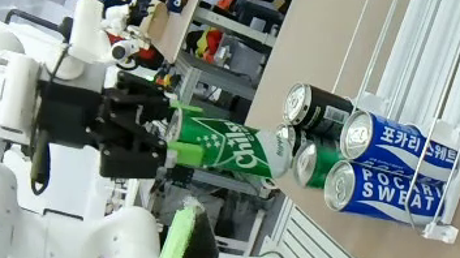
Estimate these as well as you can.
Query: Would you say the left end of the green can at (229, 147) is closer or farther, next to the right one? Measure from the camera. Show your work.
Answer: Ends: left (167, 132); right (291, 162)
Axis, right to left (right, down, forward): [-0.84, -0.22, -0.49]
Result: closer
